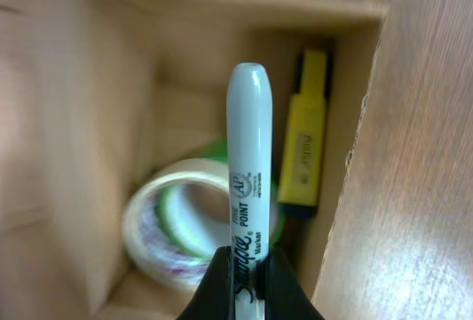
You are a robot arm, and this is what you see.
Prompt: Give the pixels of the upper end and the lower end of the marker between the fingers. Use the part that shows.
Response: (250,63) and (247,319)

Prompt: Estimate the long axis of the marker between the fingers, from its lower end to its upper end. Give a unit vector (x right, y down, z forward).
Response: (0.00, -0.98, -0.19)

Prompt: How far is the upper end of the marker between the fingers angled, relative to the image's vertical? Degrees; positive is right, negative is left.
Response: 1

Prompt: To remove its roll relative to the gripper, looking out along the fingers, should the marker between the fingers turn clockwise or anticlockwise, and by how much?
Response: 0 degrees

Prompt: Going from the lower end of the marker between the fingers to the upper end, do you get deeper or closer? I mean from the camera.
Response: Closer

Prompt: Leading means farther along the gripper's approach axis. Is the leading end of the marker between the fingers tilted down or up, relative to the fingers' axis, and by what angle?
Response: Up by 75 degrees

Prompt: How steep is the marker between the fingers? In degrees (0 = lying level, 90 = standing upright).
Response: 8 degrees

